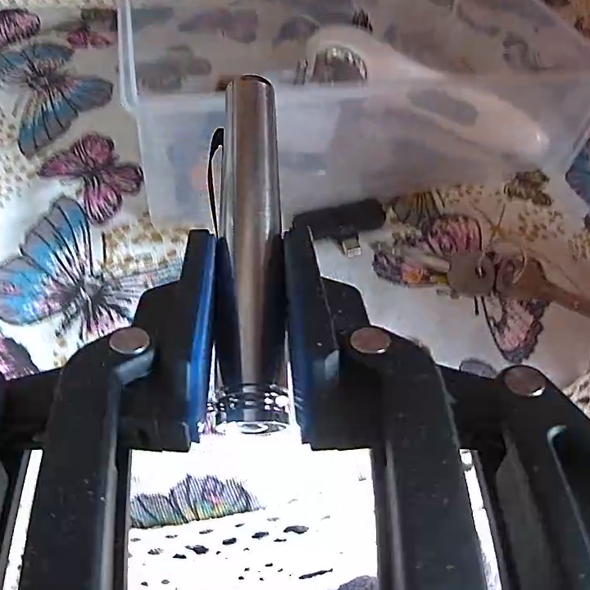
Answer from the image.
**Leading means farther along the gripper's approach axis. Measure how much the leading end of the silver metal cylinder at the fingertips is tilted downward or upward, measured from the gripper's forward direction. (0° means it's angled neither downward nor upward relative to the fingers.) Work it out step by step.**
Ends: upper x=249, y=75; lower x=252, y=432
Axis, lower to upper (right, down, forward): [-0.06, -0.88, 0.47]
Fingers: [-0.09, -0.58, 0.81]
Result: up by 26 degrees

